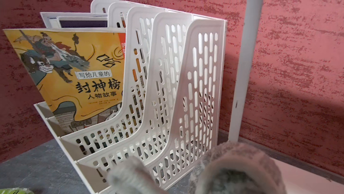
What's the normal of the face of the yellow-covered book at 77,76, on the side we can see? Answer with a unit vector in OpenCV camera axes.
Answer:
(0.30, 0.38, -0.87)
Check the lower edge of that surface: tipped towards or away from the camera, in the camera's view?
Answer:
Away.
